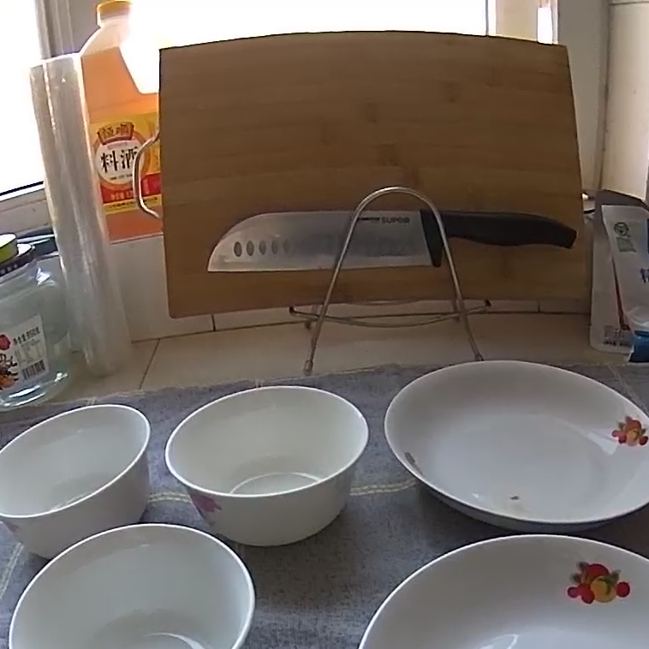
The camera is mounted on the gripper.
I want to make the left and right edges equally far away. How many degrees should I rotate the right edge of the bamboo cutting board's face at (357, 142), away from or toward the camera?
Turn it 4° toward the camera

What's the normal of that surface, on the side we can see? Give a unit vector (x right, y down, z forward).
(0.02, -0.02, -1.00)

